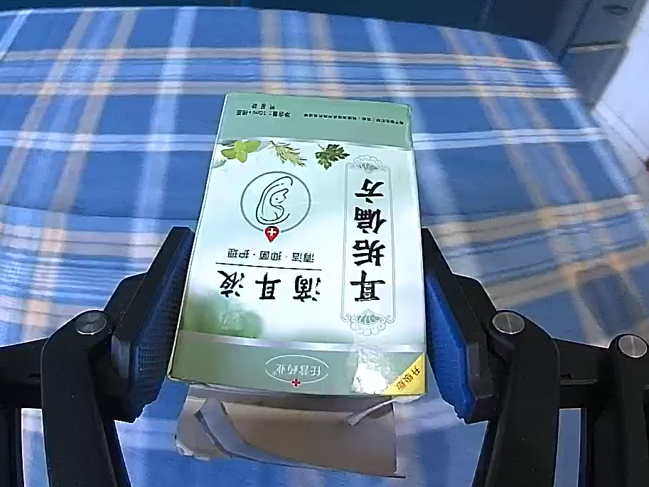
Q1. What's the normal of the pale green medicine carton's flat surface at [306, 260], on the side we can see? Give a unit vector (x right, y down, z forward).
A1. (0.04, -0.40, -0.92)

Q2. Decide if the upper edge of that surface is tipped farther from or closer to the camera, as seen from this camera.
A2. farther

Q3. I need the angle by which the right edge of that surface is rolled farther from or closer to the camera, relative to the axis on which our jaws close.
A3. closer by 1 degree

